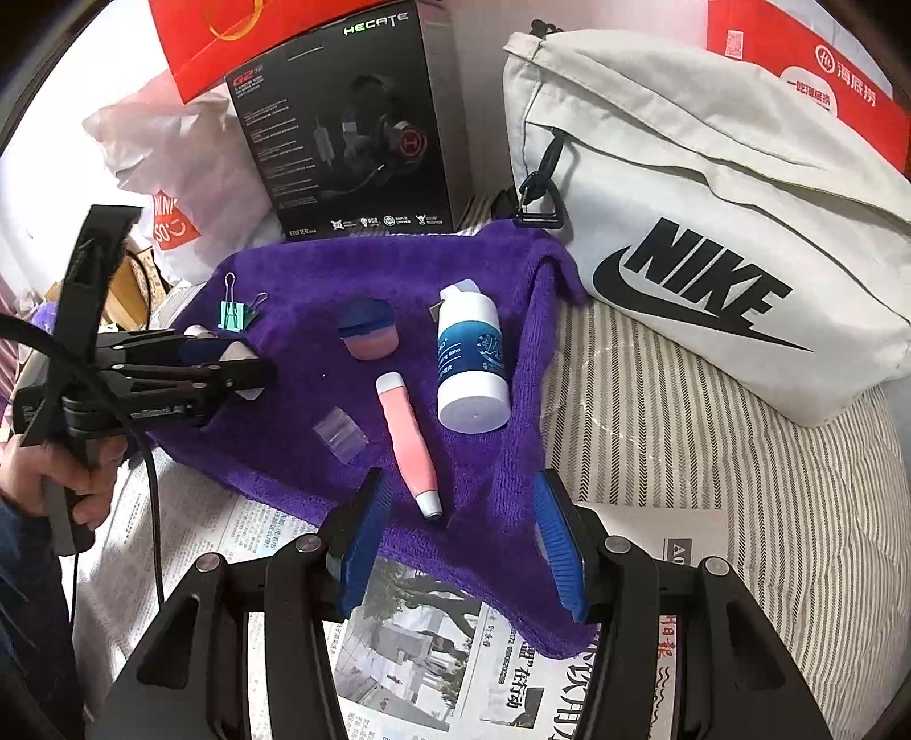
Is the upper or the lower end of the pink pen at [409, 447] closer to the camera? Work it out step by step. Ends: lower [434, 519]; upper [386, 373]
Axis, upper to lower (right, down, forward): (0.34, 0.72, -0.61)
Result: Lower.
